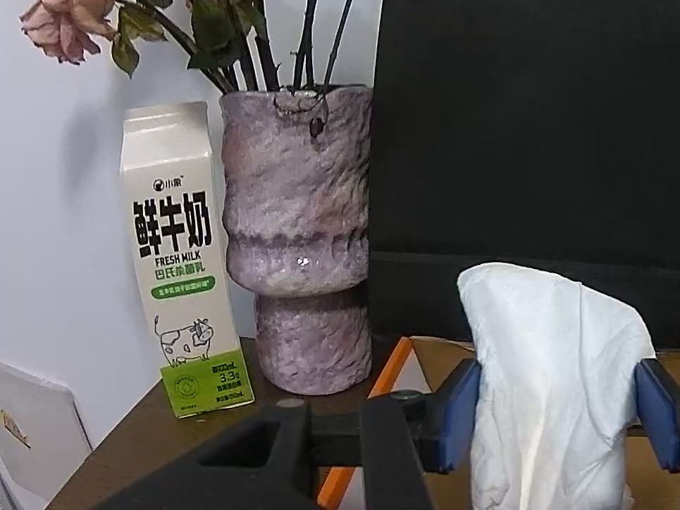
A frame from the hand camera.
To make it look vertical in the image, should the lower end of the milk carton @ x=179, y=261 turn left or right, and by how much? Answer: turn it 10 deg left
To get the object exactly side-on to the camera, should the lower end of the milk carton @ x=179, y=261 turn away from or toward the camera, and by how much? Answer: turn it 16 deg toward the camera
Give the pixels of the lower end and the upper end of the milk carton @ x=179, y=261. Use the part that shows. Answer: x=218, y=413 and x=161, y=105
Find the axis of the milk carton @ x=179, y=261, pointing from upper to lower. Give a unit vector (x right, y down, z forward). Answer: (0.11, 0.95, 0.28)
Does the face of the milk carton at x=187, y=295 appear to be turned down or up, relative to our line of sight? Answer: down
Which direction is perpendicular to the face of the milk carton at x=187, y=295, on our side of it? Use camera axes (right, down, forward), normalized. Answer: (0.28, 0.27, -0.92)
